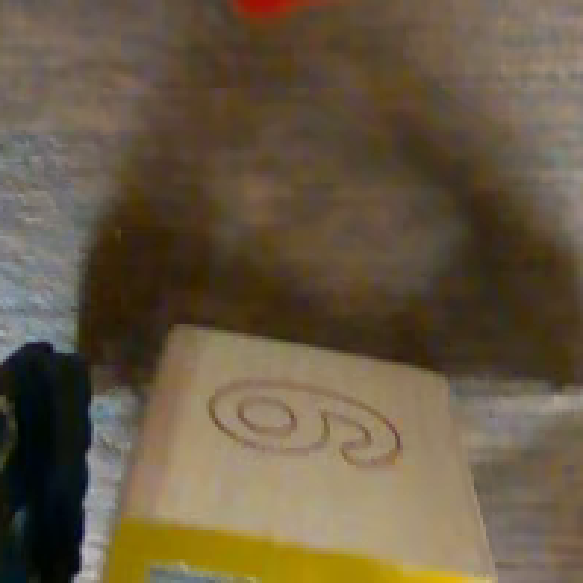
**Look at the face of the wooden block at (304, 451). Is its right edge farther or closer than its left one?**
Farther.

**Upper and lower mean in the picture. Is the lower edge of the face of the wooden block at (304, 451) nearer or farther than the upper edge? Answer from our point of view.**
Nearer.

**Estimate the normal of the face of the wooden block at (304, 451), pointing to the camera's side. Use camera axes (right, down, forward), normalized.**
[0.18, -0.87, -0.46]

